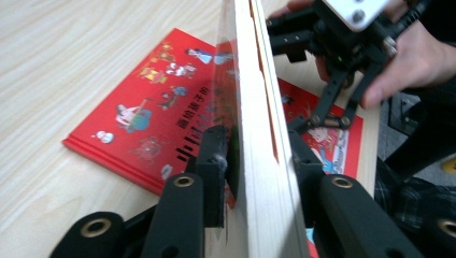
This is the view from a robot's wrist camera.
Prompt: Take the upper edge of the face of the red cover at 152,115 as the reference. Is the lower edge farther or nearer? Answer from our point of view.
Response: nearer

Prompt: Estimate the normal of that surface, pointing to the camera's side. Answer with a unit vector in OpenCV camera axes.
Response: [0.21, -0.49, -0.85]

